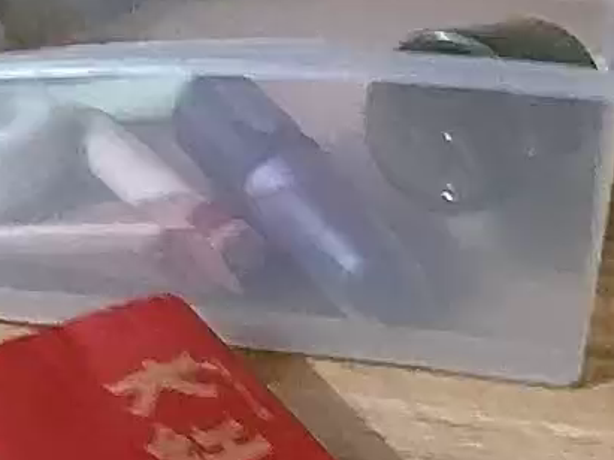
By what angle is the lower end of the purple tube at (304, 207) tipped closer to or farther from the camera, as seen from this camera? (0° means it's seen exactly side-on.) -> Farther by 20 deg.
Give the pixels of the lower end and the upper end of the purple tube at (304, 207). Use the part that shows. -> (419, 328) and (188, 87)
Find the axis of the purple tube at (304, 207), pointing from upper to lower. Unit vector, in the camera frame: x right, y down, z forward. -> (0.65, 0.67, 0.36)
